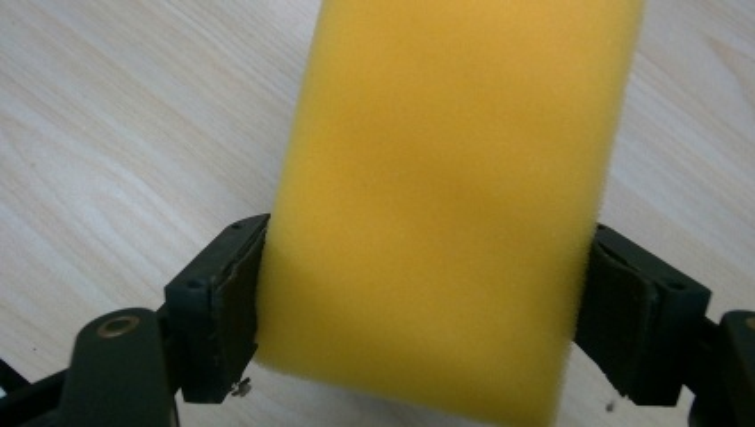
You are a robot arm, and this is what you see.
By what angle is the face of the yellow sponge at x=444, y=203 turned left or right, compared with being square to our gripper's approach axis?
Left by 4°

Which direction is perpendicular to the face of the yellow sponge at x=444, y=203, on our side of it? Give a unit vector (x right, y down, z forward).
(-0.06, 0.01, -1.00)

